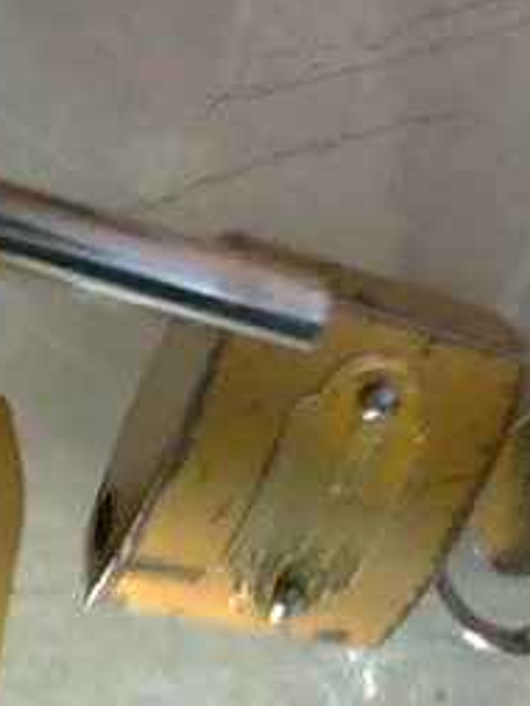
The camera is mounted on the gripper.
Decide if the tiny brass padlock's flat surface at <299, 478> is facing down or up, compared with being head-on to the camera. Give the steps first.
Normal (right, down, forward): (0.07, 0.48, -0.87)
Result: Down
